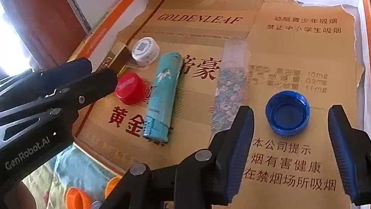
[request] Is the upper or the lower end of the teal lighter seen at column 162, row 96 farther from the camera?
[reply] The upper end
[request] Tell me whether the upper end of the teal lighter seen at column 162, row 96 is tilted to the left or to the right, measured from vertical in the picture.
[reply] To the right
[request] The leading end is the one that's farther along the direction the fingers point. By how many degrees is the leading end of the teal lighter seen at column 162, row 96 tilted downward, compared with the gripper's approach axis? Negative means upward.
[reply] -36
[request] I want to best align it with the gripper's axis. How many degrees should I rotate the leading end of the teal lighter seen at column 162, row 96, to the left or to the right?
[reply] Turn it to the right by 8°
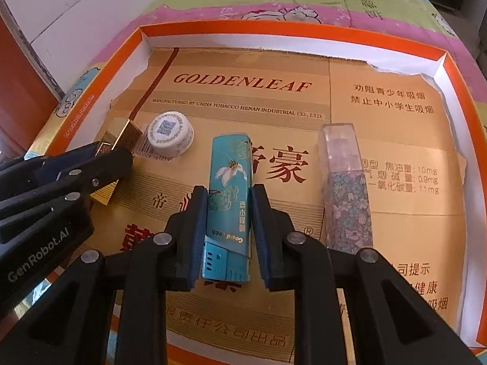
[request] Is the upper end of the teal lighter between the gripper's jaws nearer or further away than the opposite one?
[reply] Further away
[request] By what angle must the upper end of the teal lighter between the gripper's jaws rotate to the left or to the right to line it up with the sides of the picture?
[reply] Turn it to the left by 2°
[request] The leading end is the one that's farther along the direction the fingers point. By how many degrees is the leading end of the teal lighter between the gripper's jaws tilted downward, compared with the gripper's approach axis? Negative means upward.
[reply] -39
